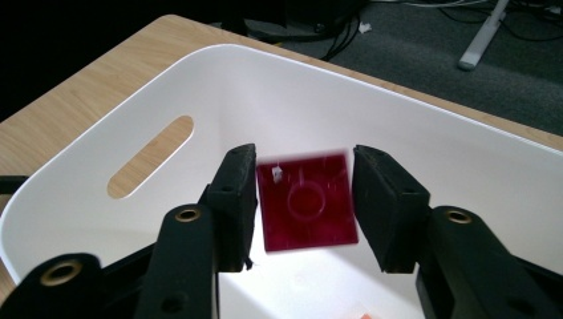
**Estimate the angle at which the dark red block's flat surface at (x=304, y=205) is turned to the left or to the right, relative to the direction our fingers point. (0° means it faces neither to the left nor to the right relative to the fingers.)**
3° to the left

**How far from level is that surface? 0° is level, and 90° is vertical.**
37°

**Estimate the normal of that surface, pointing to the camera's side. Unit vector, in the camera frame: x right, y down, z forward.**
(-0.04, 0.02, -1.00)

